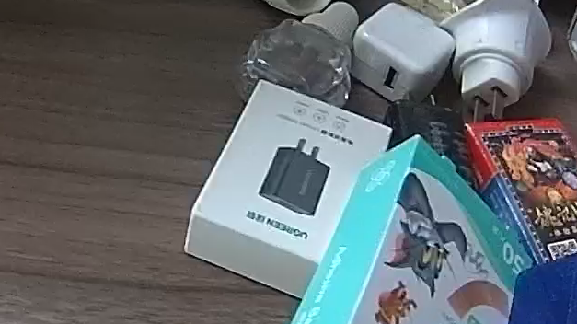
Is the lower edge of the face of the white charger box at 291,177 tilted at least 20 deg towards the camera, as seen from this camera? Yes
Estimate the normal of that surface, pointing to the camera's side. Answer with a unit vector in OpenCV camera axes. [0.19, -0.65, -0.74]
